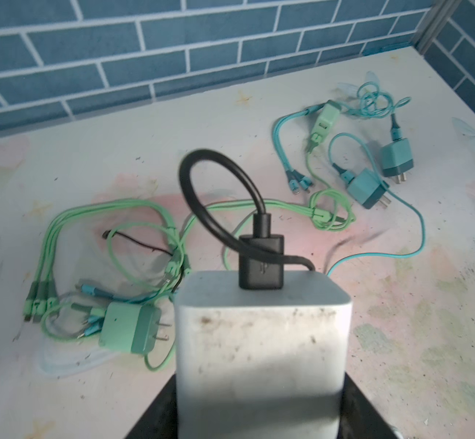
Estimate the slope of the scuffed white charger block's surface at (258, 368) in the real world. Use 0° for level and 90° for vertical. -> 34 degrees
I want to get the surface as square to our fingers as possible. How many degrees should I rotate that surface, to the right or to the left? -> Turn it to the left by 5 degrees
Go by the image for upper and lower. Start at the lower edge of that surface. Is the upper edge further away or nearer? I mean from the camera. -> Nearer
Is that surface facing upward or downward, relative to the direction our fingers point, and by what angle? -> Upward by 16 degrees
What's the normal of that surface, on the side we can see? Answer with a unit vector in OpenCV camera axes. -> [0.02, 0.11, -0.99]
